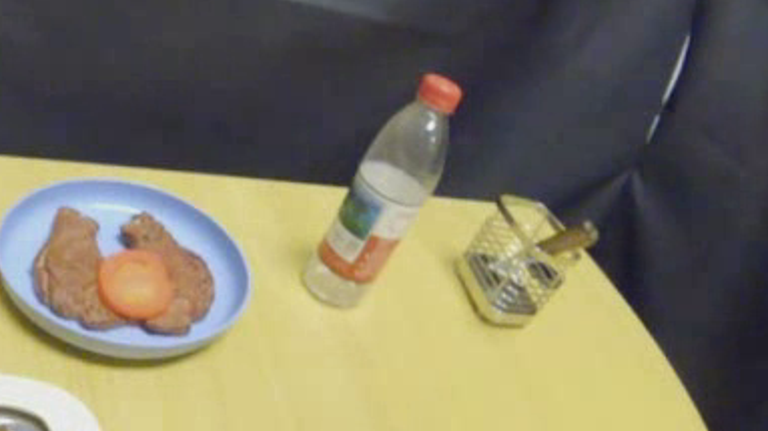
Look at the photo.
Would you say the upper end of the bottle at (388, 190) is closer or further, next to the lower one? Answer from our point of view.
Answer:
Closer
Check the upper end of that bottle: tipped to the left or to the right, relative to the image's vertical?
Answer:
Right
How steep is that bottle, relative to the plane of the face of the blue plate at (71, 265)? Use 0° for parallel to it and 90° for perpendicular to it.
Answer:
79 degrees
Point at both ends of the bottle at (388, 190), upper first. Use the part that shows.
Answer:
(445, 77) and (320, 300)
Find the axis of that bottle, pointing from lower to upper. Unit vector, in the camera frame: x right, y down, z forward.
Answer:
(0.46, -0.82, -0.33)
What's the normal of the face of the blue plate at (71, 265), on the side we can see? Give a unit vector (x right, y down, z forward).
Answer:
(0.44, -0.75, -0.50)
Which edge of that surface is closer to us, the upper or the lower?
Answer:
Lower
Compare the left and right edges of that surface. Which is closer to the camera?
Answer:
Left
